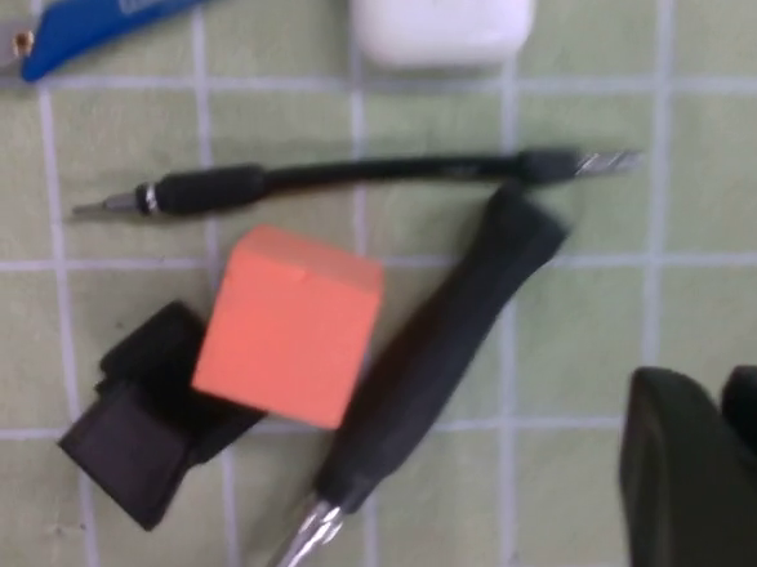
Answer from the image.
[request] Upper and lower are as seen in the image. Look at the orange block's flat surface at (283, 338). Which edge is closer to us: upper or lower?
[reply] Upper.
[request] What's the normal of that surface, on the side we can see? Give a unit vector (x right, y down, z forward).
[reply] [0.03, 0.20, -0.98]
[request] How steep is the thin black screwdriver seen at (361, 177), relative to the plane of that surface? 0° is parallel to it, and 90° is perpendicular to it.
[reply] 1 degree.
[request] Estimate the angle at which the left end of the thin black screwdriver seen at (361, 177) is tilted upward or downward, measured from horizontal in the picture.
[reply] Down by 4 degrees.
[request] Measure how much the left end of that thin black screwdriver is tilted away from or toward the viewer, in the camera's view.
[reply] Toward by 2 degrees.
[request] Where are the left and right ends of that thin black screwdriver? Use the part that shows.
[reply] (71, 198) and (640, 154)
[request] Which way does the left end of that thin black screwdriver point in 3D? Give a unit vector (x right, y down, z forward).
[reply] [-1.00, 0.09, -0.04]
